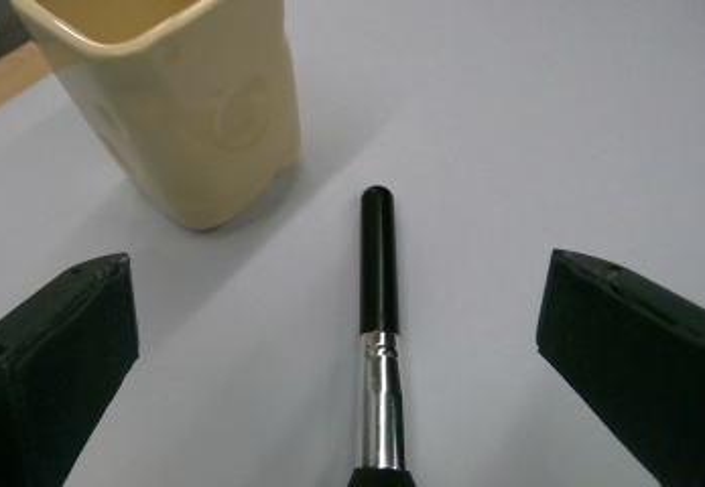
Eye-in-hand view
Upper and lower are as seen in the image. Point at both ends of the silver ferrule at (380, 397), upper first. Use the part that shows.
(378, 331) and (382, 468)
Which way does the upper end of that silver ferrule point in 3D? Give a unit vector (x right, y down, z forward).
x=0.00, y=-0.85, z=0.52
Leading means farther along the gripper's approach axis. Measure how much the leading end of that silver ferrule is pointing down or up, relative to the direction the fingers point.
Up by 41°
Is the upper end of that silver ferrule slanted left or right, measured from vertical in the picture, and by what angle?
Left by 2°
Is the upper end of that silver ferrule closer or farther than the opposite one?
Farther
